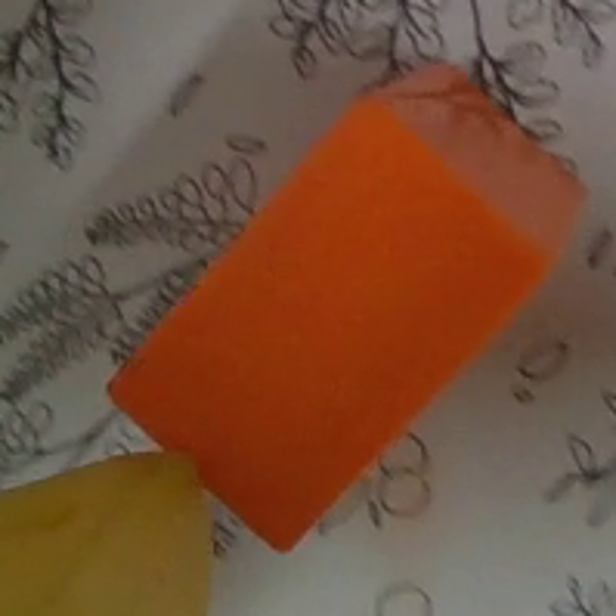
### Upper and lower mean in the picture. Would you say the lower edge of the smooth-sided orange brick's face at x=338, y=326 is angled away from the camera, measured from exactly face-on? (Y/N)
Y

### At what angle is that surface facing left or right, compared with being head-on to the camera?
11 deg left

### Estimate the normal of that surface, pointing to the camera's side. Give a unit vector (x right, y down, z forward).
(-0.21, 0.32, -0.92)

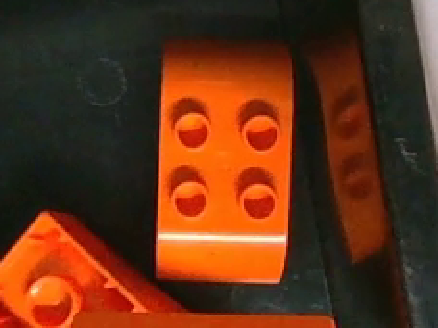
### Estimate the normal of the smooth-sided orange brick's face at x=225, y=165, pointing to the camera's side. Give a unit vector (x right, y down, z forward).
(0.00, 0.06, -1.00)

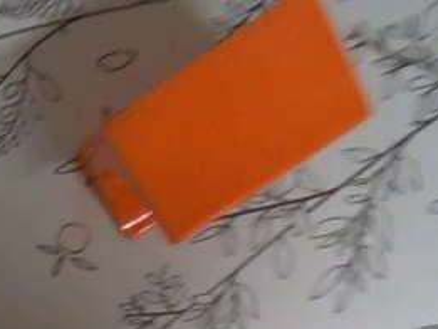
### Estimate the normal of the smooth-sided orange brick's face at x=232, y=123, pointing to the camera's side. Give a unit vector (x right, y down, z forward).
(0.34, -0.08, -0.94)

